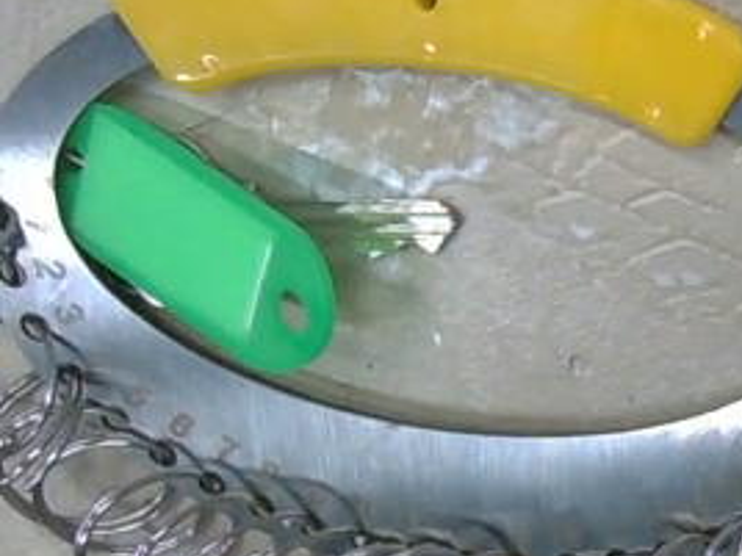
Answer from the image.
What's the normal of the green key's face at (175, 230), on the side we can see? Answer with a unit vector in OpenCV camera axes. [-0.68, 0.10, -0.73]
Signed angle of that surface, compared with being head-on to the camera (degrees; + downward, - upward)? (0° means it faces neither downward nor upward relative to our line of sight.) 7
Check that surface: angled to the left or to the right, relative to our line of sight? left
